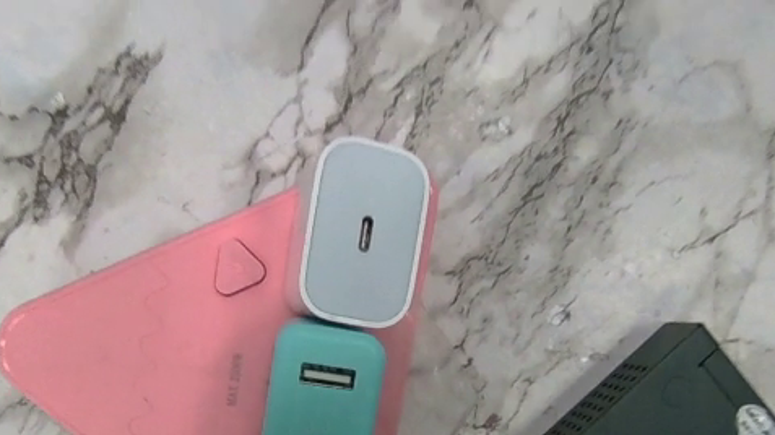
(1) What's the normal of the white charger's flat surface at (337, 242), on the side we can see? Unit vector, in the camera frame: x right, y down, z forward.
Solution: x=0.24, y=-0.16, z=-0.96
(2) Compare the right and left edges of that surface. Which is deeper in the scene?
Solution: The right edge
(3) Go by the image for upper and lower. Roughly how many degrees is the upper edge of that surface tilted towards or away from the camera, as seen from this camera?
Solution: Away from the camera by 7 degrees
